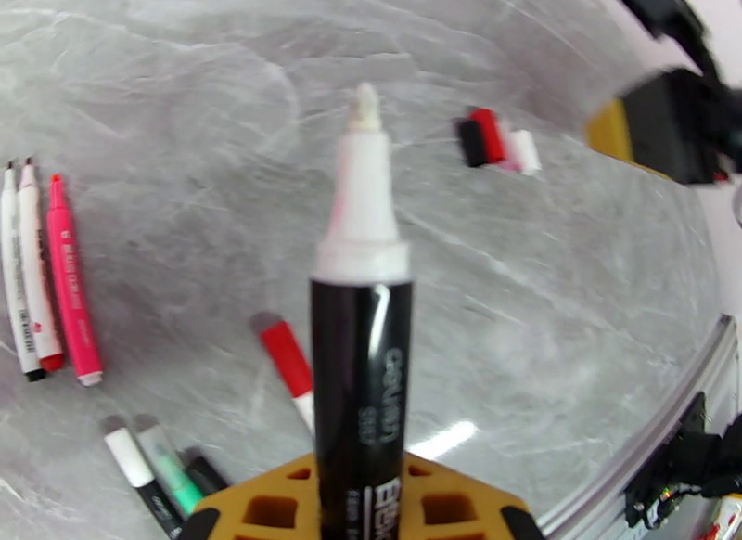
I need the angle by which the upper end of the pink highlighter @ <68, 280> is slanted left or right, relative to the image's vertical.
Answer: 10° left.
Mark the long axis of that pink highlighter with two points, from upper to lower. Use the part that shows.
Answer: <56, 174> and <94, 384>
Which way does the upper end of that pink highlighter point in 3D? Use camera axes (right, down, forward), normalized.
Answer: x=-0.33, y=-0.94, z=0.05
